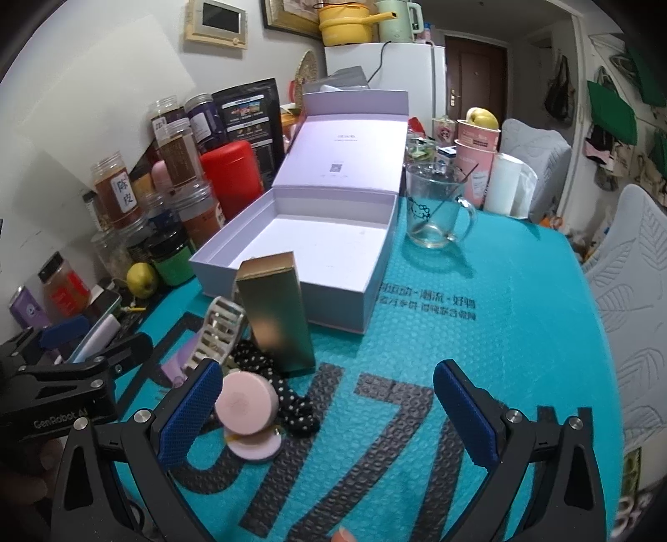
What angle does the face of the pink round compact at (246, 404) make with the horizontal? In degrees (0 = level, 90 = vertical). 26°
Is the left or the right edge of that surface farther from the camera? the left edge
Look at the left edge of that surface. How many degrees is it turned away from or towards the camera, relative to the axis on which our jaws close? 9° away from the camera
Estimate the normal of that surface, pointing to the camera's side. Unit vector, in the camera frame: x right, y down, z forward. [-0.14, -0.40, -0.90]
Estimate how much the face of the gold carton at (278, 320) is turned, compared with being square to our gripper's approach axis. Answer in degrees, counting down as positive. 12
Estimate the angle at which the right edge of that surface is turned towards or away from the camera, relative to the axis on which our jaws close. 8° away from the camera
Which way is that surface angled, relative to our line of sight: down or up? down
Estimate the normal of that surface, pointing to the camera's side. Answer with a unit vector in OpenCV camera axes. [0.16, 0.41, -0.90]
